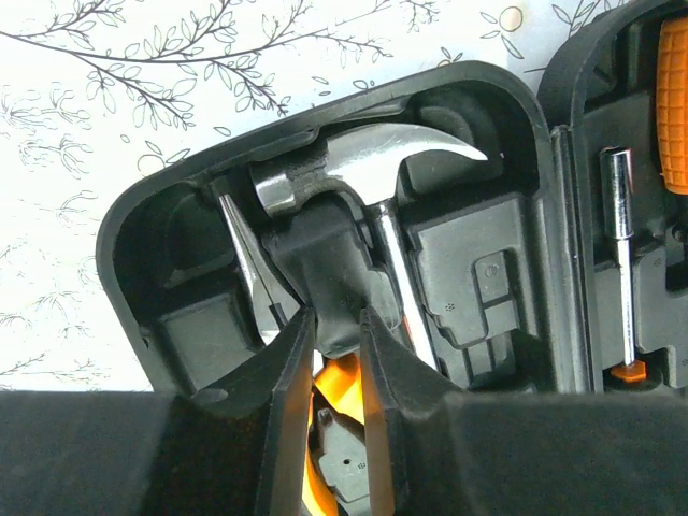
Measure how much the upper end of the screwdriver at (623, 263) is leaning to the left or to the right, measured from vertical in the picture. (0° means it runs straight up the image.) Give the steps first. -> Ends: upper (613, 146); lower (633, 381)
Result: 5 deg left.
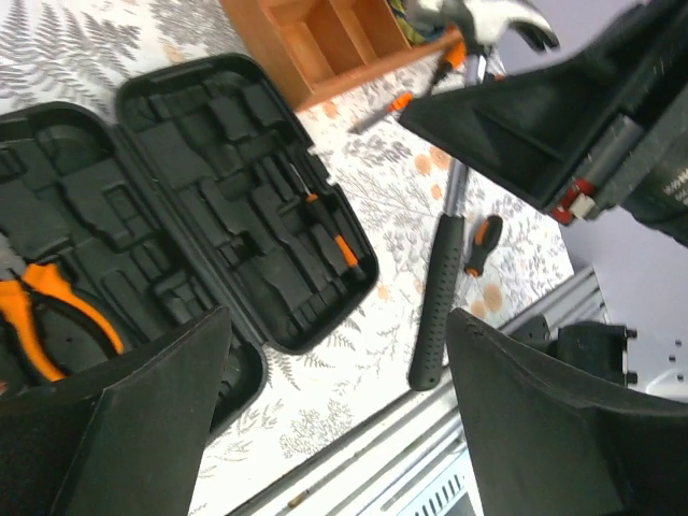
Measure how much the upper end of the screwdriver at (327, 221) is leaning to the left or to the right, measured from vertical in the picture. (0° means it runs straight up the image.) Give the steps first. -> Ends: upper (289, 163); lower (363, 277)
Result: 33 deg left.
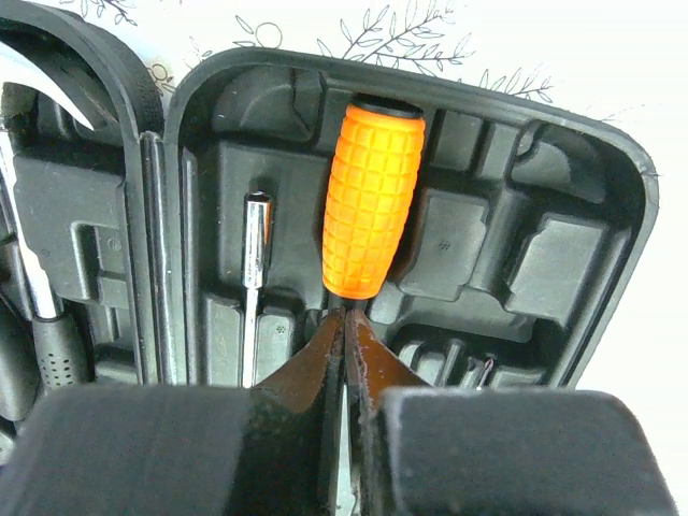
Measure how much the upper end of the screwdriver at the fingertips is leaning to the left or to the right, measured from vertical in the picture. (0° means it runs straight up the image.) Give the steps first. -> Ends: upper (387, 98); lower (350, 300)
Result: 10 deg right.
